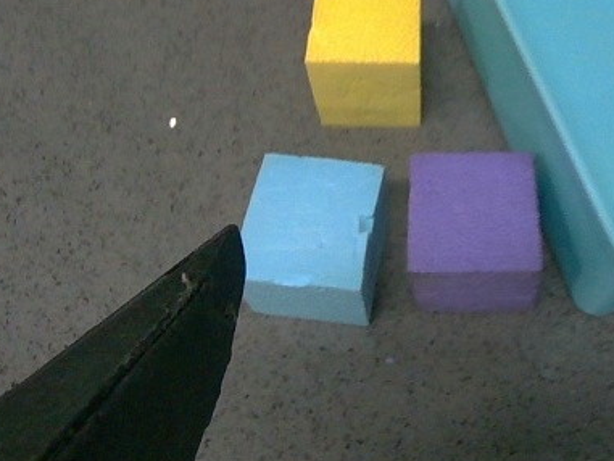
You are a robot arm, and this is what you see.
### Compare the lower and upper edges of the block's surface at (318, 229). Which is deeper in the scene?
upper

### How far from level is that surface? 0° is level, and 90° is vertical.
1°

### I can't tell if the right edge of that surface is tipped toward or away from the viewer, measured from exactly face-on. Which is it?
toward

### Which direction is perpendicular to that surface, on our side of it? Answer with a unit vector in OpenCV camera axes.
[-0.16, -0.38, -0.91]

